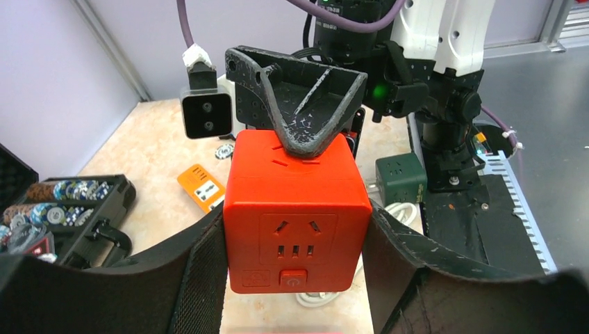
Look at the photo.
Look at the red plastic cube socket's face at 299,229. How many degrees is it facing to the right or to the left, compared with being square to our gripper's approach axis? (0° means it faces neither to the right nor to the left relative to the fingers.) 4 degrees to the right
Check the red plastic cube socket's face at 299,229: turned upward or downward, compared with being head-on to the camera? downward
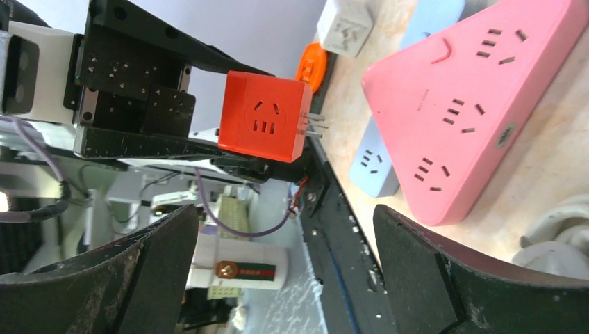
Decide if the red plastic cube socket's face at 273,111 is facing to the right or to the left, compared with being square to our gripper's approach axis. to the left
